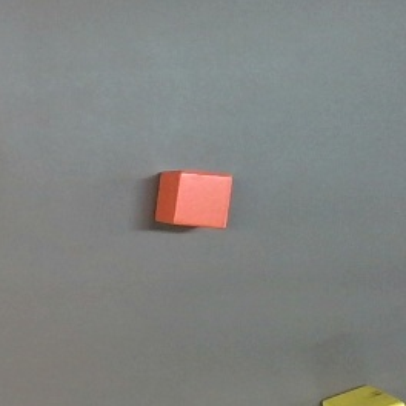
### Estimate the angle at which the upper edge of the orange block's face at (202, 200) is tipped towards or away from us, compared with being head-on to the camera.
away by 1°

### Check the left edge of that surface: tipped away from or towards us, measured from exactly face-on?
towards

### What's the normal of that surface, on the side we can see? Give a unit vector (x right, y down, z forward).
[0.43, -0.01, -0.90]

